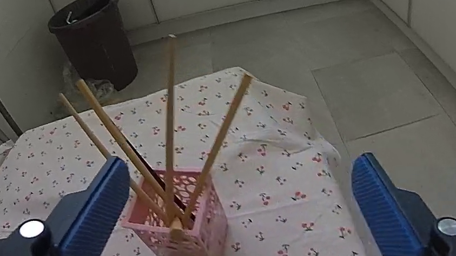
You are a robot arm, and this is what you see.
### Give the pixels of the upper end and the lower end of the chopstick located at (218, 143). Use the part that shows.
(248, 73) and (187, 213)

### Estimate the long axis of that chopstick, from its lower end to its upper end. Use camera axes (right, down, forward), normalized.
(0.37, -0.85, -0.38)

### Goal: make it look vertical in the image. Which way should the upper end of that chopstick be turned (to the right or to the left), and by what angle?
Turn it 24° to the left

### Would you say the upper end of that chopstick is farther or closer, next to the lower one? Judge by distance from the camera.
Closer

